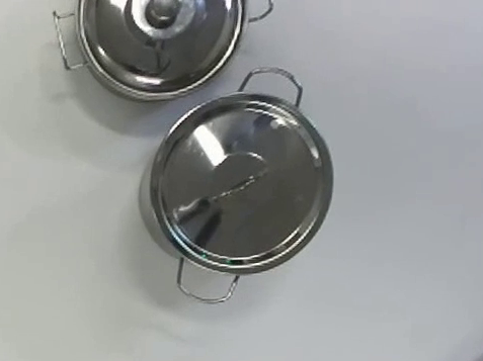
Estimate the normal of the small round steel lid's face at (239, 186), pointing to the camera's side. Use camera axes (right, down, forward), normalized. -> [0.11, -0.15, -0.98]
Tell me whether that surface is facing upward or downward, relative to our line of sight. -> upward
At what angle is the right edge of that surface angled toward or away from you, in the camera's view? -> away from me by 7°
